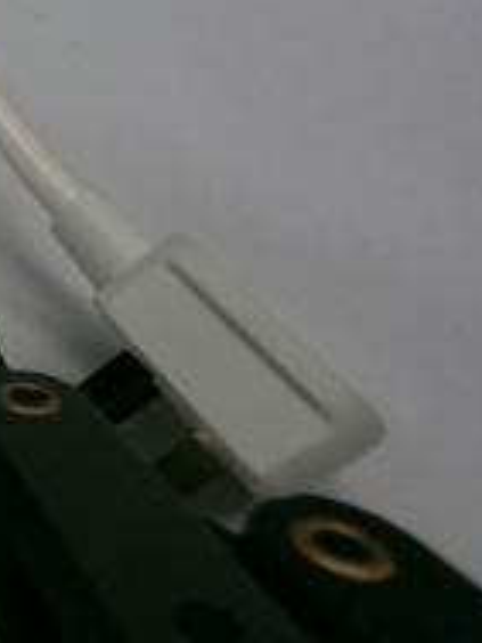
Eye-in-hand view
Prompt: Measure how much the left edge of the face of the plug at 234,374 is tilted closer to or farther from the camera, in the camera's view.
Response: 1° farther from the camera

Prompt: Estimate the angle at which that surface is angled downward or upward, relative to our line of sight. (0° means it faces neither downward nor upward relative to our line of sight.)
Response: 11° upward

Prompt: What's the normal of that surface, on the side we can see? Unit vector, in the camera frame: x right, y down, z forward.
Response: x=-0.01, y=-0.25, z=-0.97

